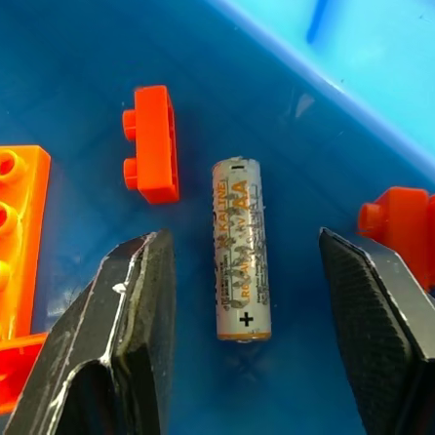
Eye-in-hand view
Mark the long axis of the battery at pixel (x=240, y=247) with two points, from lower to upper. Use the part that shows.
(x=243, y=341) and (x=237, y=157)

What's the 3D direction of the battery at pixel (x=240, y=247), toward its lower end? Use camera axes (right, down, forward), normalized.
(0.02, 0.98, -0.19)

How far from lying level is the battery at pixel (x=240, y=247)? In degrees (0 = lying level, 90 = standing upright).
1 degree.

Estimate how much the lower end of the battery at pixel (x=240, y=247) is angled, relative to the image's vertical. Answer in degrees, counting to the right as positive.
2

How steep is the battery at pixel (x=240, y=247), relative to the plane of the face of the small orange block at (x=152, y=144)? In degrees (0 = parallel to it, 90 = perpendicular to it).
1 degree.

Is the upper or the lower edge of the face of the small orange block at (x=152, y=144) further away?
Upper.

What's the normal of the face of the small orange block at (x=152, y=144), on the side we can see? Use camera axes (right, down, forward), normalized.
(-0.01, -0.21, -0.98)

